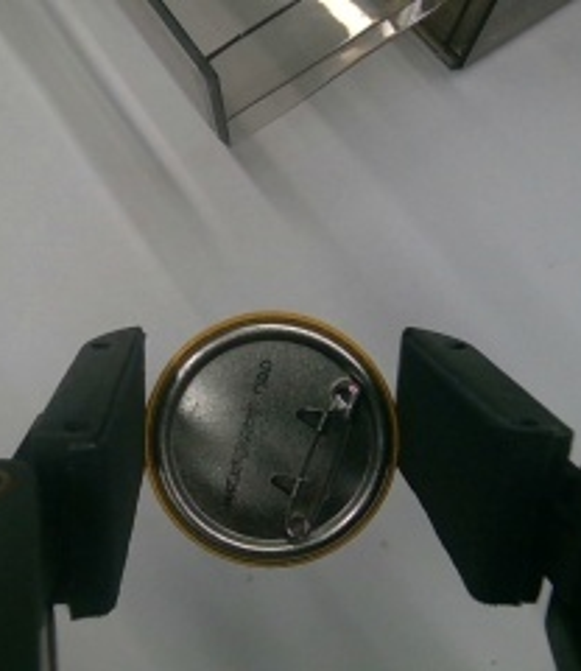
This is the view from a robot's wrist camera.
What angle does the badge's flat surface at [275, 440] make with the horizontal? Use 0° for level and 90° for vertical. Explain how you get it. Normal (right, down, forward): (0.11, -0.08, -0.99)
Up: (0.12, -0.28, -0.95)
Result: 12 degrees.
